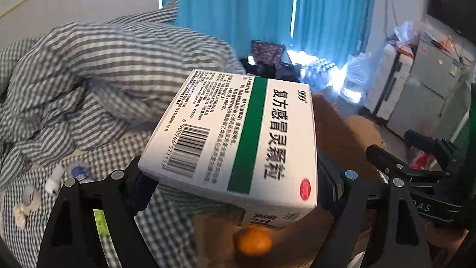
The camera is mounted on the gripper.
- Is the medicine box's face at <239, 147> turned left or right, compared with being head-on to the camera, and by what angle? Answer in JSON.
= {"direction": "right", "degrees": 1}
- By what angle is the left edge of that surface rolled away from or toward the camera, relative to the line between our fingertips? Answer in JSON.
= {"direction": "away", "degrees": 1}
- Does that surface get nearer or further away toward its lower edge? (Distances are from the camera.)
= nearer
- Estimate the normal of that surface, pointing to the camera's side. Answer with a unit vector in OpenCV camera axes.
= (0.01, -0.52, -0.85)
